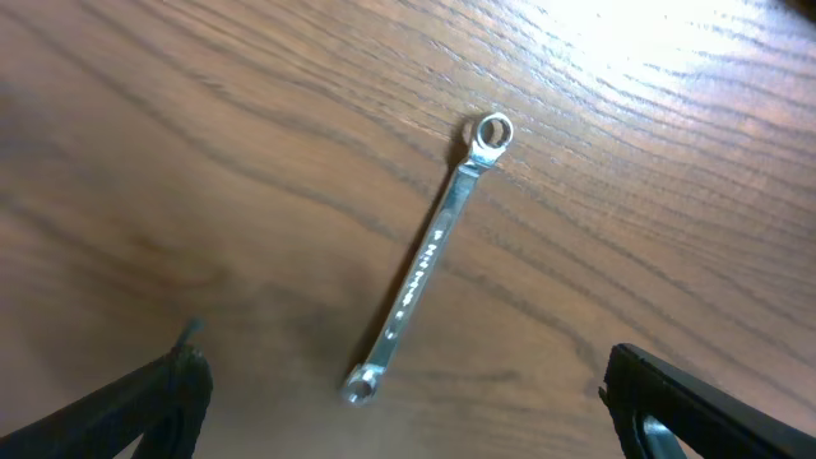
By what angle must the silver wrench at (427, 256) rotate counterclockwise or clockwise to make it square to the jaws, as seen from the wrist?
Turn it counterclockwise by 23°
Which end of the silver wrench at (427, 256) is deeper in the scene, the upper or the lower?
The lower end
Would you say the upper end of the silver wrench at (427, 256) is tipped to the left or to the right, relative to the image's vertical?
To the right
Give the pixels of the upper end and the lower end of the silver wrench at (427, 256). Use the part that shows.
(498, 112) and (355, 405)
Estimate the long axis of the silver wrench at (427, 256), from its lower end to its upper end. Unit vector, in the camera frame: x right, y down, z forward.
(0.40, -0.87, -0.31)
